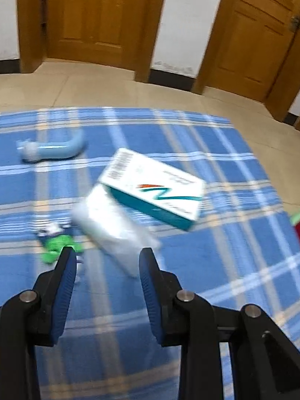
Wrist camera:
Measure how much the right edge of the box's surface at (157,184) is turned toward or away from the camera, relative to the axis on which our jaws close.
4 deg away
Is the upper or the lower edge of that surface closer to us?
Lower
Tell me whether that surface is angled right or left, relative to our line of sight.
Right
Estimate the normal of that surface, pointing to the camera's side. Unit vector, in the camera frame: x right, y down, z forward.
[0.22, -0.55, -0.81]
